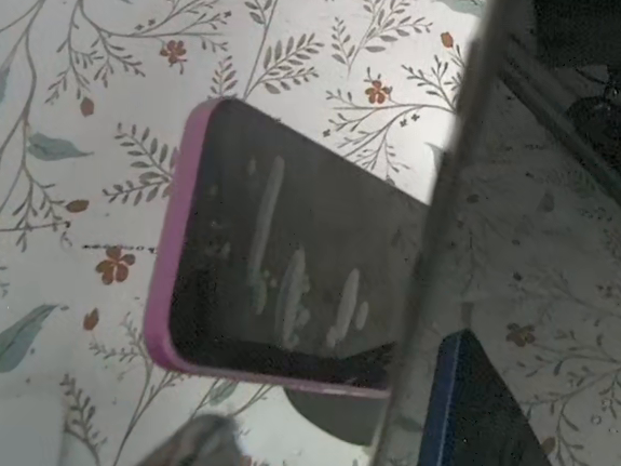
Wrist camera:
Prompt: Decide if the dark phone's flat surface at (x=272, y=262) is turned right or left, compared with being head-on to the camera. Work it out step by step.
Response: Normal (right, down, forward): [0.77, -0.11, -0.62]
Result: right

